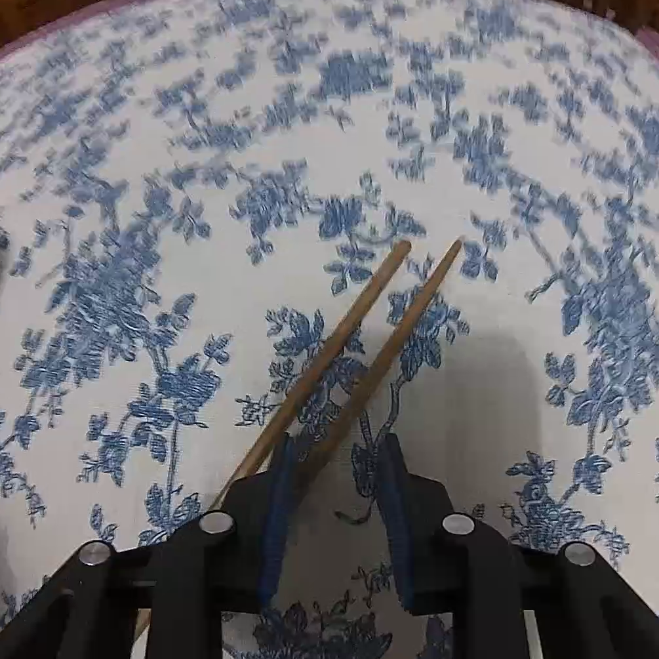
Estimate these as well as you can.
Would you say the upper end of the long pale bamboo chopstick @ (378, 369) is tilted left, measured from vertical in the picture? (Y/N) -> N
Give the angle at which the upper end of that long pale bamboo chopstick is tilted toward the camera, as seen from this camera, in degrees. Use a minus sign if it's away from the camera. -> -21
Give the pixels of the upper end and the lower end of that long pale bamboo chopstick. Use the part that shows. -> (459, 240) and (293, 495)
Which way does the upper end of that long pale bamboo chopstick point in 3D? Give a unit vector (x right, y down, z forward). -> [0.56, -0.77, 0.32]
